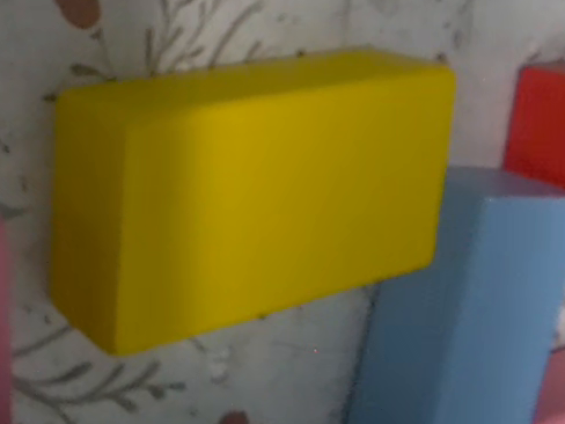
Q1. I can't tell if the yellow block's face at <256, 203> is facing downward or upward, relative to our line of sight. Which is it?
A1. Downward.

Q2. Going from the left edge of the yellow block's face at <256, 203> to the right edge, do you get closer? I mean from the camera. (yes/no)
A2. No.

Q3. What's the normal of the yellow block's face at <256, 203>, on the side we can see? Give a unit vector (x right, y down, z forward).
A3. x=0.73, y=0.33, z=-0.60

